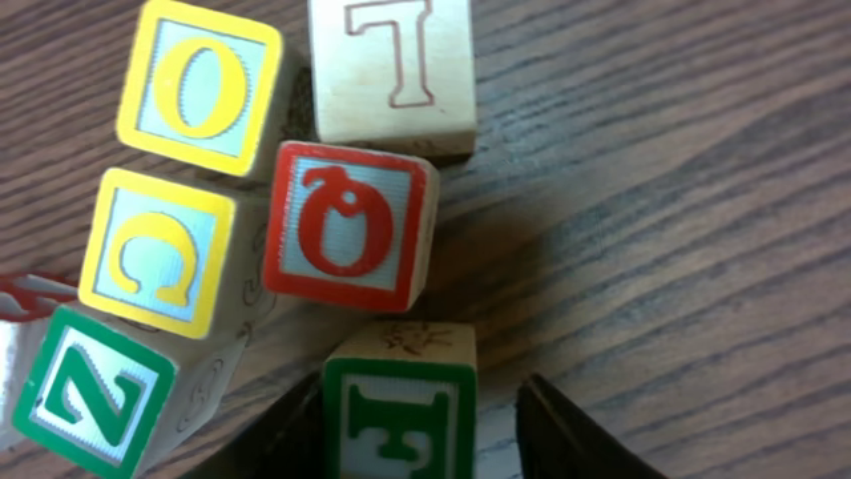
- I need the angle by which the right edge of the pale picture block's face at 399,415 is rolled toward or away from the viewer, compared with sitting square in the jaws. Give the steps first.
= Normal (right, down, forward): (-0.06, 0.07, -1.00)
Line between the fingertips: (1.00, 0.01, 0.00)
Result: 4° toward
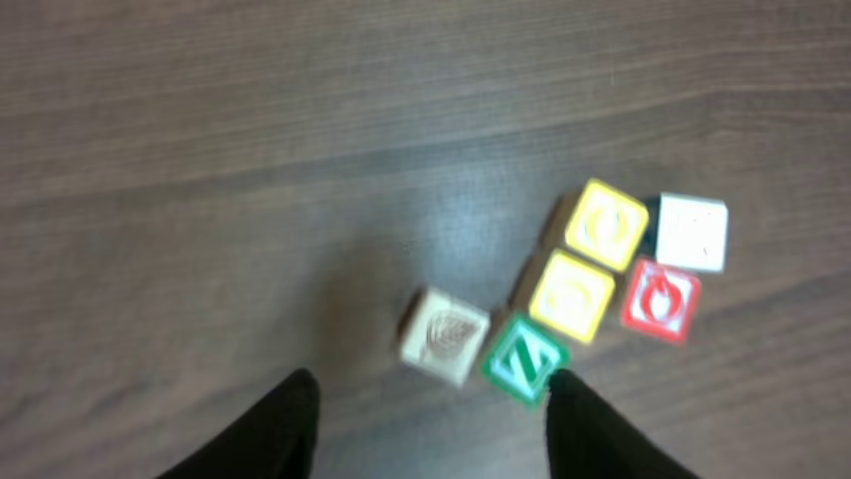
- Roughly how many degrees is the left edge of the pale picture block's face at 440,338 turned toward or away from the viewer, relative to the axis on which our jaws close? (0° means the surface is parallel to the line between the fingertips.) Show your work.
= Normal (right, down, forward): (0.05, -0.05, -1.00)
Line between the fingertips: (1.00, 0.01, 0.00)
Result: 3° toward
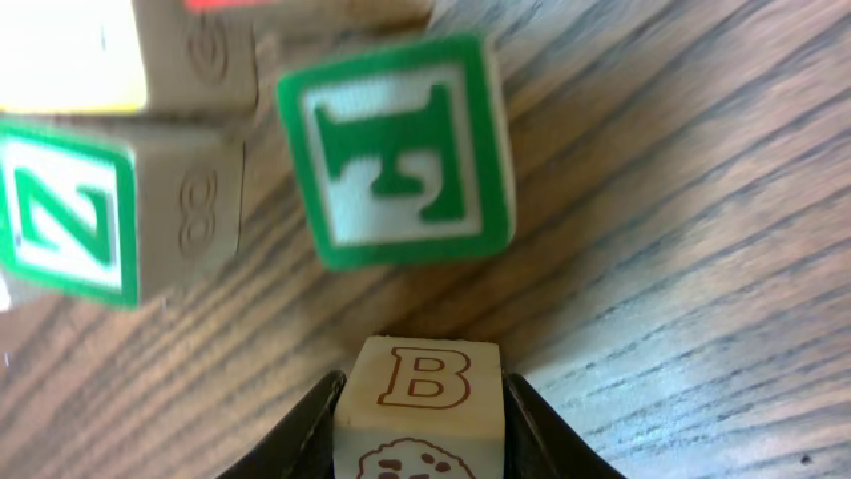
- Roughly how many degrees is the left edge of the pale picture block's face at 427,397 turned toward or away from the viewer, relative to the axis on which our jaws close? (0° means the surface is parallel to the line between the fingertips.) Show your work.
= Normal (right, down, forward): (0.03, -0.95, -0.31)
Line between the fingertips: (1.00, 0.01, 0.00)
Result: 1° toward
